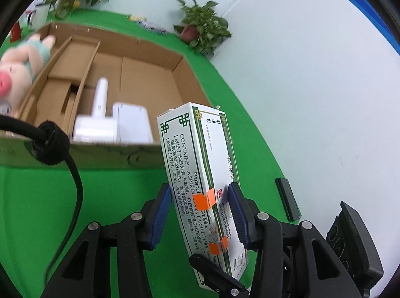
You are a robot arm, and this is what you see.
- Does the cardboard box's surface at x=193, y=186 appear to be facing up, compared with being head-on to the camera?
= no
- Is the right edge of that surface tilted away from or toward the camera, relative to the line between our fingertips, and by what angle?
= toward by 31°
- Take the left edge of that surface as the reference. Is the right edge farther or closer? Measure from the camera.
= closer
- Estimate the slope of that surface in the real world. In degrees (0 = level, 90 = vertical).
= 80°
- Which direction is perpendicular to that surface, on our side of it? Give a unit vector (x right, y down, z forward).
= x=-0.51, y=0.08, z=-0.85
